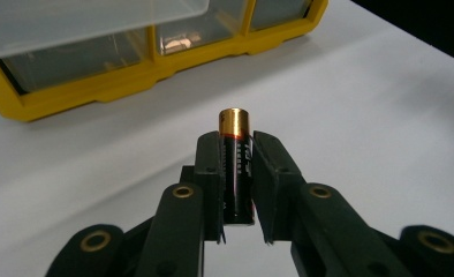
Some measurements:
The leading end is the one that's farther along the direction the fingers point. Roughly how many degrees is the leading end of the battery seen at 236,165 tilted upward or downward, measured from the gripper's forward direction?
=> 61° up.
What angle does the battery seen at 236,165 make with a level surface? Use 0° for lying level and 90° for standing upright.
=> 25°.
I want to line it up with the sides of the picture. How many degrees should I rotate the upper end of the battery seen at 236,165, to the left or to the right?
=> Turn it 2° right.
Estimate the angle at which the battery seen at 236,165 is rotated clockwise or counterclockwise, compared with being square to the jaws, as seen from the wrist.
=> 1° CCW.
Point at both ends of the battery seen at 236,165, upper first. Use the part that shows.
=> 235,108 and 238,224
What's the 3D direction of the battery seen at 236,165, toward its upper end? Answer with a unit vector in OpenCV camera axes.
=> x=-0.02, y=-0.98, z=0.20
